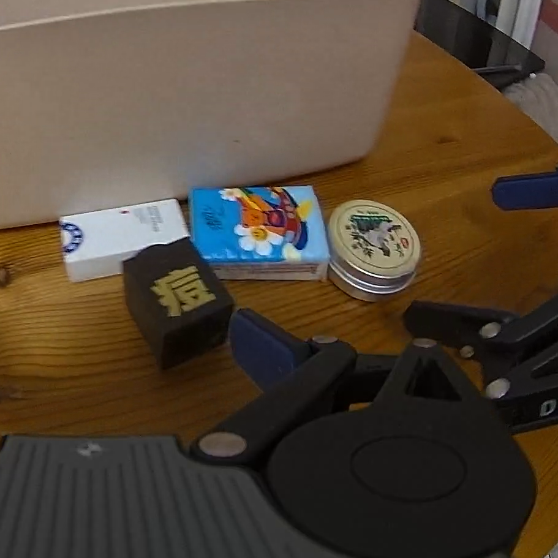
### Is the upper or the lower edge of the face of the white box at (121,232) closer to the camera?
Lower

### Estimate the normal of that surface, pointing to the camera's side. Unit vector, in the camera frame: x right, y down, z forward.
[0.18, -0.59, -0.78]

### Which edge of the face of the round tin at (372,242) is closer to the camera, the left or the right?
Left

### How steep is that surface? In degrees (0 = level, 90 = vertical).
1°

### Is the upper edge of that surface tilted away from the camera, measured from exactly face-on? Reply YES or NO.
YES

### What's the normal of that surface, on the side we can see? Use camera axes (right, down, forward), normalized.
[0.21, -0.61, -0.77]

